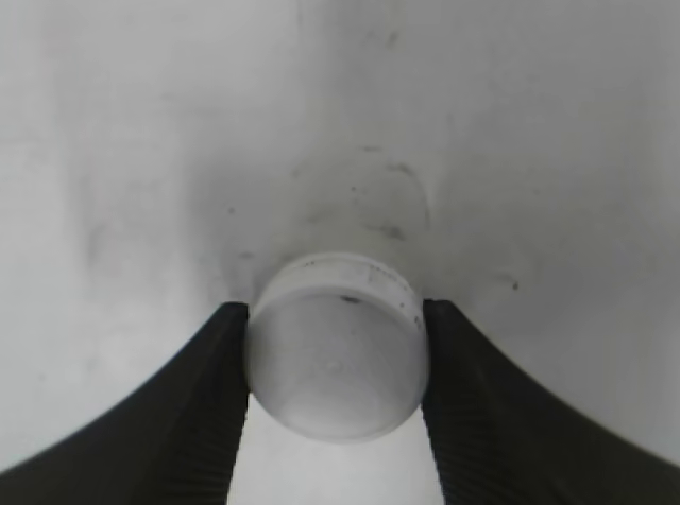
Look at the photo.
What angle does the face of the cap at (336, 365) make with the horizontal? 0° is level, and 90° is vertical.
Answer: 4°
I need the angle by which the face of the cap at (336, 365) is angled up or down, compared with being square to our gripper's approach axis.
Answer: 10° up
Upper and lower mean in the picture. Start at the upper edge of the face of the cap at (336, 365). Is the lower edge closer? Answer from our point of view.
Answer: No
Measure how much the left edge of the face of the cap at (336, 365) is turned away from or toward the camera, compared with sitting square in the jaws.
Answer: 7° away
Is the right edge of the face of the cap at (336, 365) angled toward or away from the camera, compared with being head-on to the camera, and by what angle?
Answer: 7° toward
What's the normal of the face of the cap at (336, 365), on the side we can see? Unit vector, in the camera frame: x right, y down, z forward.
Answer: [-0.10, 0.29, -0.95]
